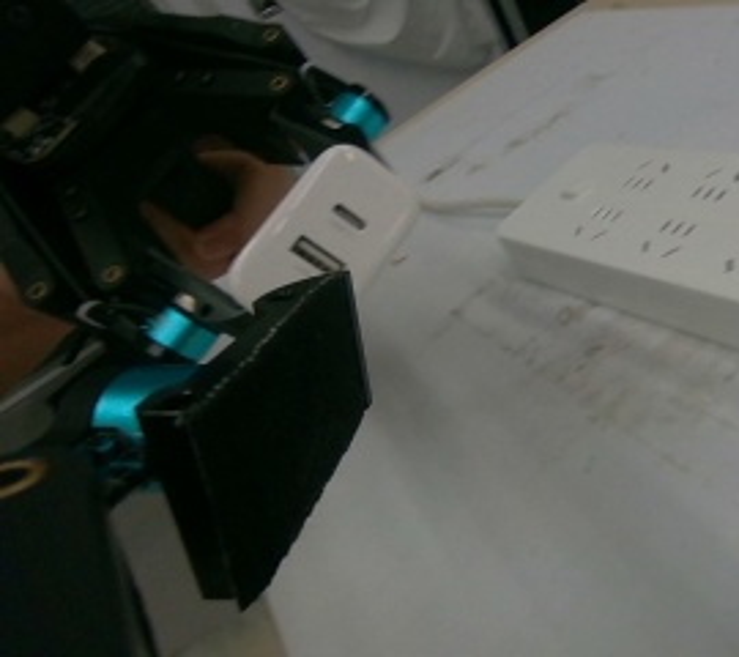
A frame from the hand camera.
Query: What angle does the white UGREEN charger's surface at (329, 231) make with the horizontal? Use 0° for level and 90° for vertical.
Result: 64°
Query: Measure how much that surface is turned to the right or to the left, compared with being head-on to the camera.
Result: 2° to the right
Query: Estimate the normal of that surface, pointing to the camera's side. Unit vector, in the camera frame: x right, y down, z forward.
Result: x=0.10, y=-0.02, z=-1.00
